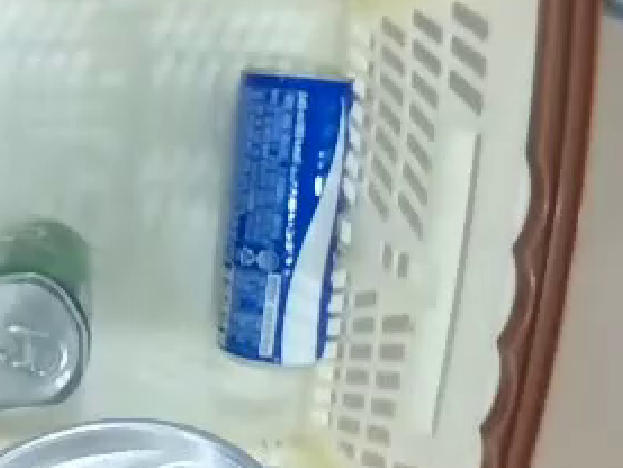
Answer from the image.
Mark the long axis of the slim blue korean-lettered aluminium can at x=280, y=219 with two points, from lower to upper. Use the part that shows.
x=265, y=362 and x=292, y=75
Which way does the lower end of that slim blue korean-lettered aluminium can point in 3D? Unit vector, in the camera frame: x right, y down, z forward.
[-0.11, 0.98, 0.14]
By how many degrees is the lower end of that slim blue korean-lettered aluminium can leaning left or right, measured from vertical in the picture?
Left by 5°
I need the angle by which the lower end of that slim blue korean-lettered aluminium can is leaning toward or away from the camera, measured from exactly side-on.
Away by 7°
